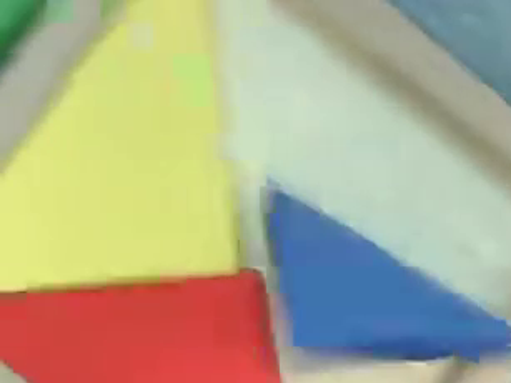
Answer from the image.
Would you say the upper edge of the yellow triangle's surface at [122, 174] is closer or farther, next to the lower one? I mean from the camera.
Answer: Farther
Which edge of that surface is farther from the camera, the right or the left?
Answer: Left
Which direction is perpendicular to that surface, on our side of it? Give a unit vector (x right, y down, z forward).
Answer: [-0.31, -0.19, -0.93]
